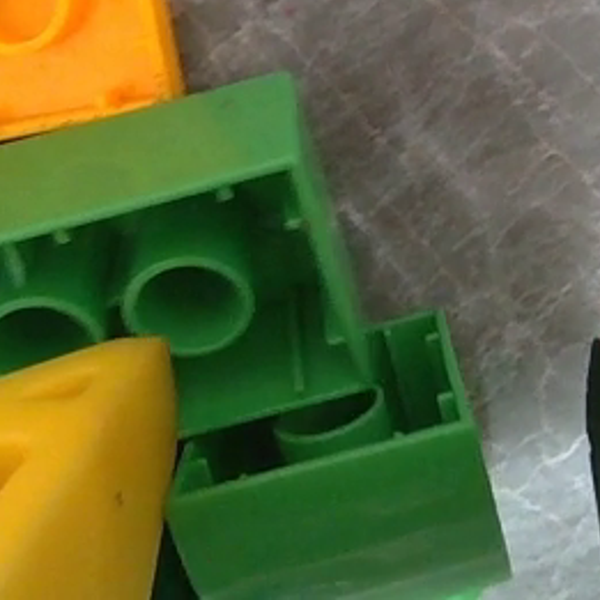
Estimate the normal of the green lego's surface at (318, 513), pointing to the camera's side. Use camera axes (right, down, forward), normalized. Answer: (-0.02, 0.40, -0.92)
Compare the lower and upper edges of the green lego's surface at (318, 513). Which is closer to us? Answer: the upper edge
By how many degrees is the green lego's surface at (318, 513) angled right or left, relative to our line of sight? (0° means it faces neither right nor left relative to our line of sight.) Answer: 0 degrees
